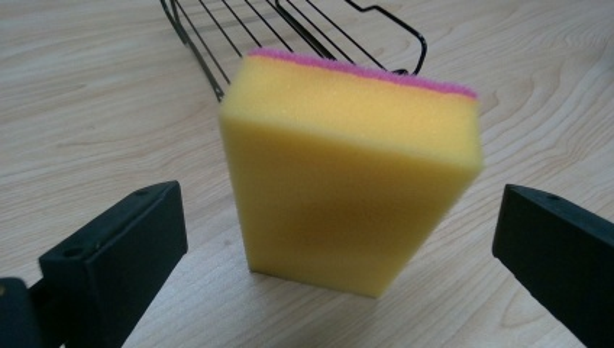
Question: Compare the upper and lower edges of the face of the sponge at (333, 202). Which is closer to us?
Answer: The upper edge

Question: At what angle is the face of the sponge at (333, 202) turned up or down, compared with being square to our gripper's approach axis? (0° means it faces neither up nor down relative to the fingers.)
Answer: 32° down

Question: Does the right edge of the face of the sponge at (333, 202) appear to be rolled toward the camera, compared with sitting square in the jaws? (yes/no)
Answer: Yes

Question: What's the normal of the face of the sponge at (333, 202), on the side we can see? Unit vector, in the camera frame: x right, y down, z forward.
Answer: [-0.19, 0.76, -0.62]

